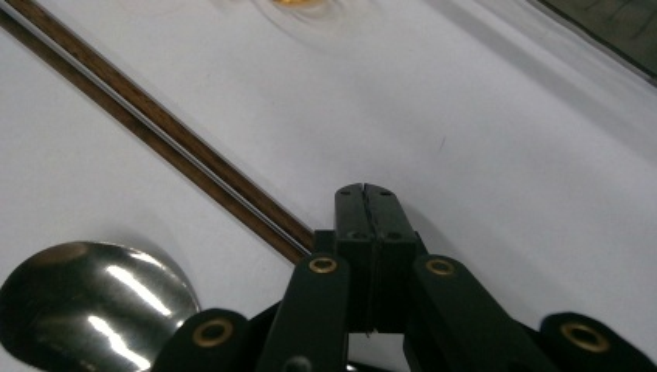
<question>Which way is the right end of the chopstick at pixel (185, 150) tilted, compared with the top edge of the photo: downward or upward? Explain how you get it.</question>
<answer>Ends: right (308, 252); left (5, 2)
Result: downward</answer>
